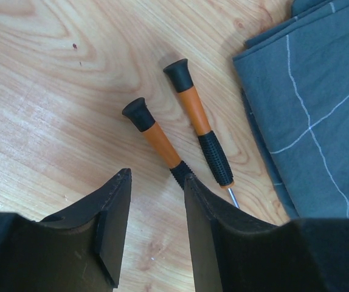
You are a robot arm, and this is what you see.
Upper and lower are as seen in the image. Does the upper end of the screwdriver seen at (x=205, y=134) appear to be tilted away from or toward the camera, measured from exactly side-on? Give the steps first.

Ends: upper (x=174, y=62); lower (x=237, y=208)
Axis, lower to upper (right, down, forward): [-0.41, -0.84, -0.36]
Result: toward

